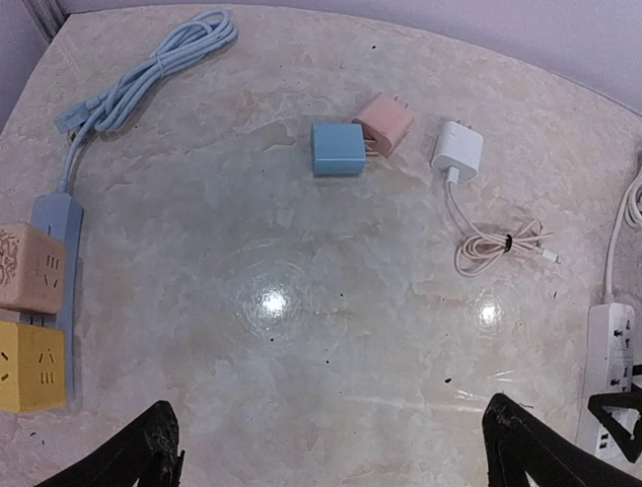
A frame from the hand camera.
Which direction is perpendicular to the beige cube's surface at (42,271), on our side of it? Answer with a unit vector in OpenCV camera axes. x=0.99, y=-0.05, z=0.12
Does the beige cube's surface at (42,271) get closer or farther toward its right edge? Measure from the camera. Farther.
